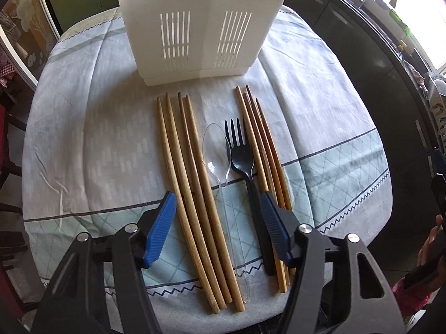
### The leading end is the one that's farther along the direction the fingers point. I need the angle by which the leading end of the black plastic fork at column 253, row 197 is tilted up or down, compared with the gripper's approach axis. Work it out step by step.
Ends: upper column 230, row 119; lower column 272, row 275
Axis, lower to upper (right, down, forward): [-0.25, -0.95, 0.16]
Fingers: [-0.04, -0.35, 0.94]
Result: 59 degrees up

